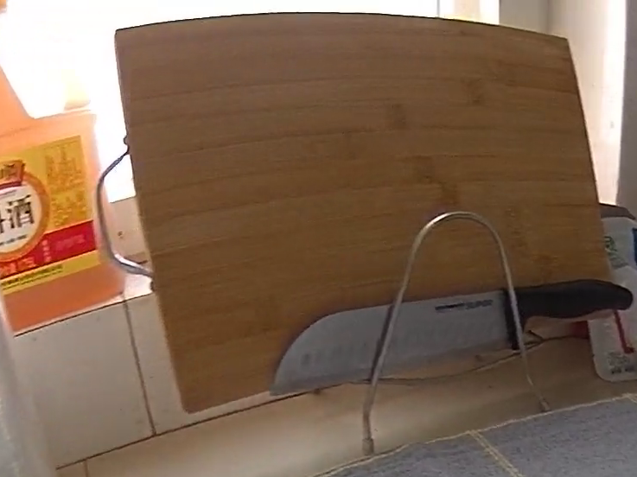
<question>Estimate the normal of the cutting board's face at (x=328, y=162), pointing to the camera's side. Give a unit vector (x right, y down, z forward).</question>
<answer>[0.38, -0.15, -0.91]</answer>
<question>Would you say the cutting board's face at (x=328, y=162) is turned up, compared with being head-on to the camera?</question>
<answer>yes</answer>
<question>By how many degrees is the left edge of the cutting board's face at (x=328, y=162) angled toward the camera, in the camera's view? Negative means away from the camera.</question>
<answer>24</answer>
